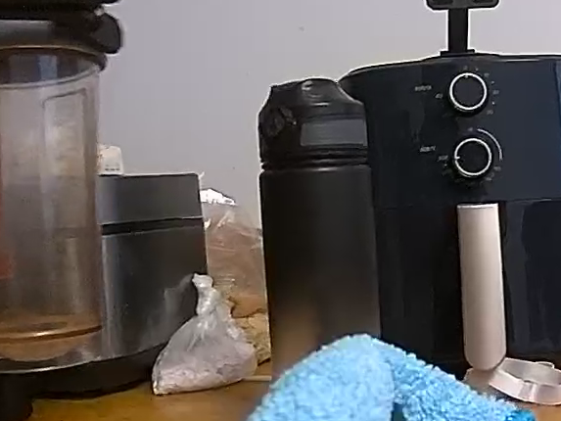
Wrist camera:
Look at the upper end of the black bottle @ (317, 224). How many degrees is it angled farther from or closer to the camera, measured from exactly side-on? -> 4° closer
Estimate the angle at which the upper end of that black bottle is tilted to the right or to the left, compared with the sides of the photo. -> 4° left
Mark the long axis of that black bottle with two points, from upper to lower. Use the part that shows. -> (307, 78) and (326, 369)
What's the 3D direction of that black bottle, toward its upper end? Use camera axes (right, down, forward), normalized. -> (-0.07, -1.00, -0.05)
